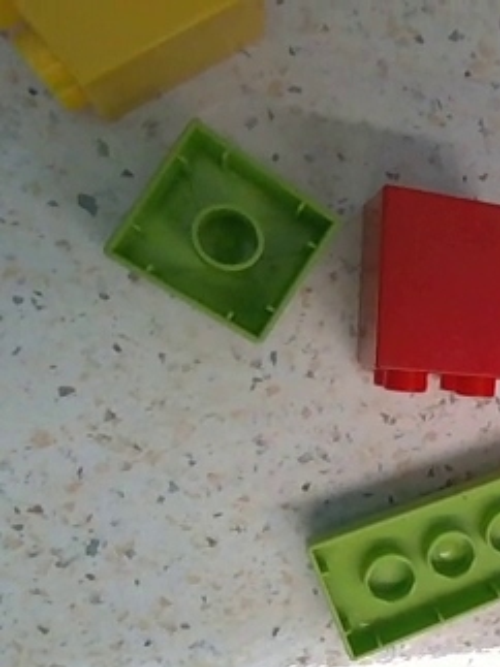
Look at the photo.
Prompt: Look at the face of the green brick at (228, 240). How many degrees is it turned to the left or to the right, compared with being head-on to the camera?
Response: right by 1°

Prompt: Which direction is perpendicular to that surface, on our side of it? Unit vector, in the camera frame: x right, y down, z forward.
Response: x=0.02, y=-0.05, z=-1.00

